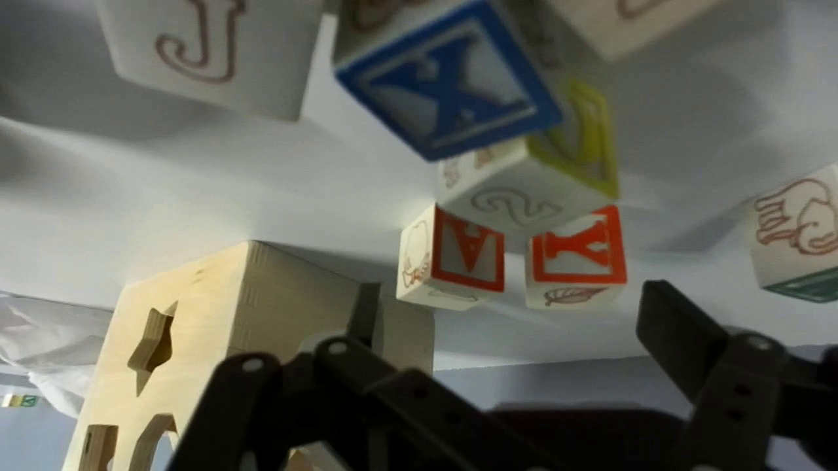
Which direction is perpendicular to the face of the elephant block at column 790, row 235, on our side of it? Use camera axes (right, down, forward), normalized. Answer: [-0.93, -0.22, -0.30]
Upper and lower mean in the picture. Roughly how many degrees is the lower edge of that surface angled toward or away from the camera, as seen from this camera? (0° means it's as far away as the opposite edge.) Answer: Toward the camera by 15°.
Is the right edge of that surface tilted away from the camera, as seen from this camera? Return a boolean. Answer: False
